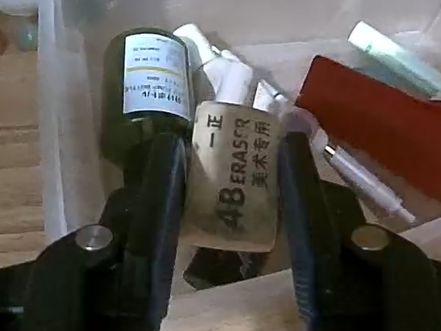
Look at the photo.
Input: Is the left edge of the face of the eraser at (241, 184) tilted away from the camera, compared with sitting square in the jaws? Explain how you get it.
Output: Normal (right, down, forward): (0.18, -0.41, -0.89)
Line between the fingertips: (1.00, 0.01, -0.01)
Result: No
